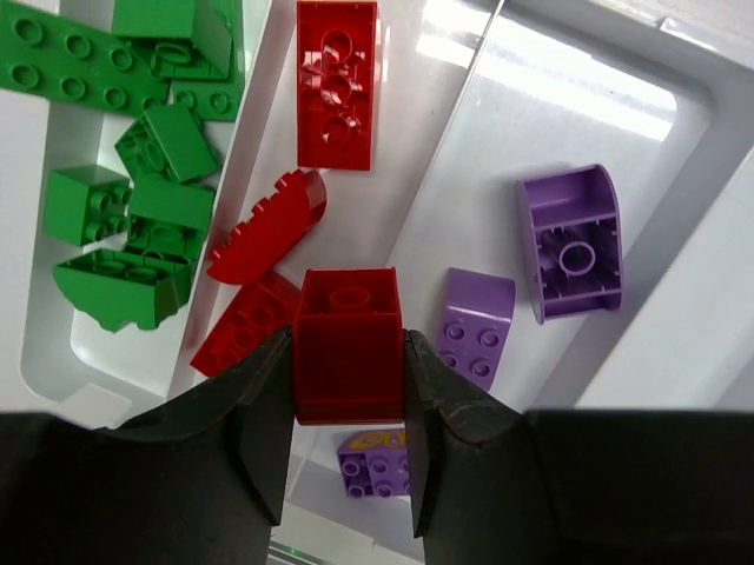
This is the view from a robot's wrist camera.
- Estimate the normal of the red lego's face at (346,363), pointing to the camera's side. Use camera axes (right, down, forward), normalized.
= x=0.01, y=-0.05, z=-1.00
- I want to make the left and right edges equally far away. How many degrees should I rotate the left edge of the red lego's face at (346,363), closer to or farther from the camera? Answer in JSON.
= {"turn": "closer", "degrees": 3}
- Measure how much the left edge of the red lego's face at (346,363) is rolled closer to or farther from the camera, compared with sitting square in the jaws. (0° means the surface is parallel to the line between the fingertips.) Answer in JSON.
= {"direction": "none", "degrees": 0}
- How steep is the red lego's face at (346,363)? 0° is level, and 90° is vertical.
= 24°
